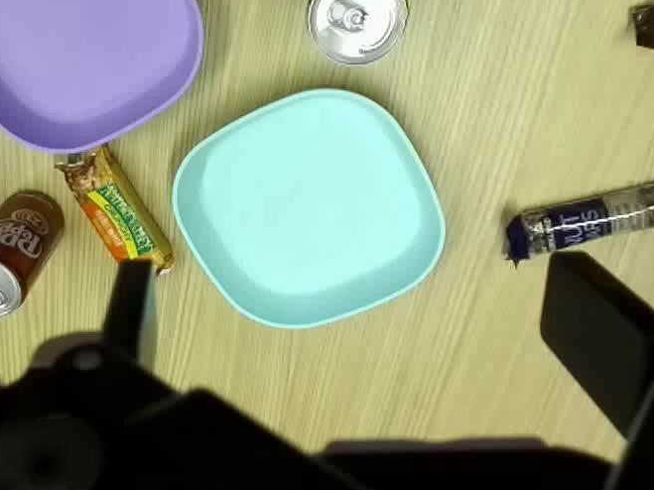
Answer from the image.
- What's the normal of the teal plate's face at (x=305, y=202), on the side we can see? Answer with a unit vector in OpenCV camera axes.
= [0.02, 0.51, -0.86]
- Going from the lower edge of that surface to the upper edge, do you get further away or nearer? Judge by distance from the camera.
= nearer
